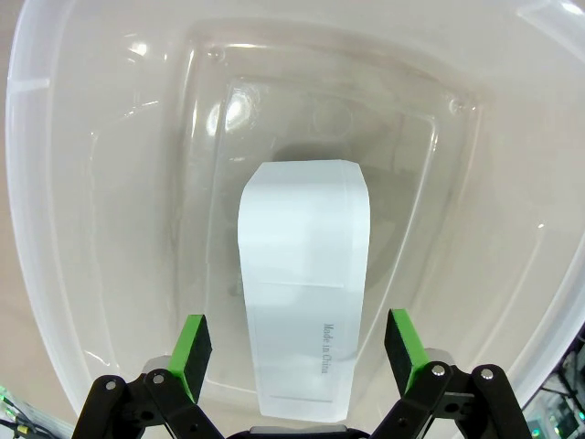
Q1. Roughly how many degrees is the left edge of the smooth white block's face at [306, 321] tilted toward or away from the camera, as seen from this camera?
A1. Away from the camera by 3°.

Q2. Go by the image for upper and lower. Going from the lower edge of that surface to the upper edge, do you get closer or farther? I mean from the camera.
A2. Closer.

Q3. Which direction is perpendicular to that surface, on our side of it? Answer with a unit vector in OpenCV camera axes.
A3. (-0.08, 0.39, -0.92)

